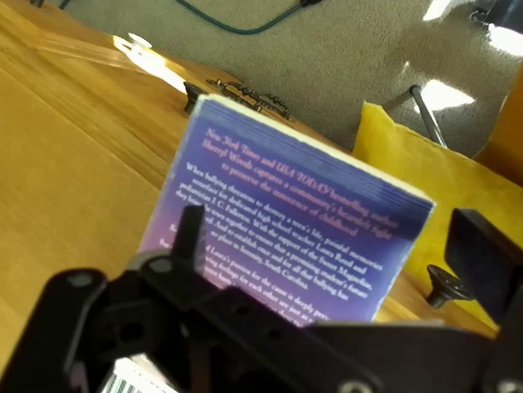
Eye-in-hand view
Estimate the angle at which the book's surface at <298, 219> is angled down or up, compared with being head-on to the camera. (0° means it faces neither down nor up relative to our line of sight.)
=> 12° down
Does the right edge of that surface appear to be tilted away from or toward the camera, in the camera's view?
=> toward the camera
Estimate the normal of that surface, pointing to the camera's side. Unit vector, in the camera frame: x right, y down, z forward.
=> (-0.28, 0.16, -0.95)
